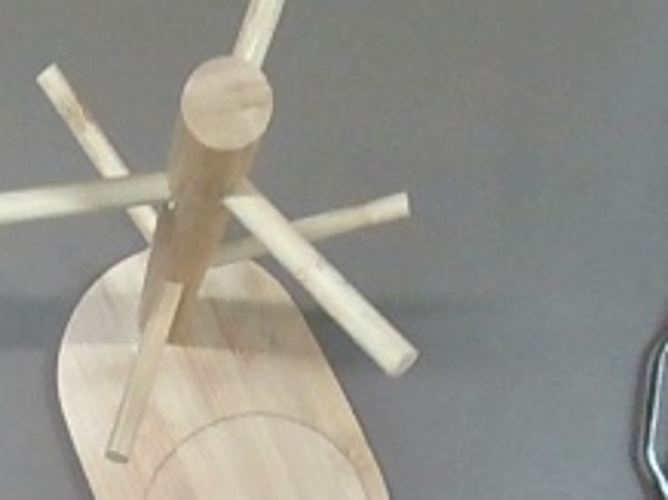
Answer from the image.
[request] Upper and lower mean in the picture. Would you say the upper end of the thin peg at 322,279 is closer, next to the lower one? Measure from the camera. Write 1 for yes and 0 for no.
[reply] 0
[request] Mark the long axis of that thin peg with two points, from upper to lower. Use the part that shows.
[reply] 235,190 and 408,367
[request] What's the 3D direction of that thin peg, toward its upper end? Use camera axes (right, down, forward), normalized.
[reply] (-0.67, -0.65, 0.37)
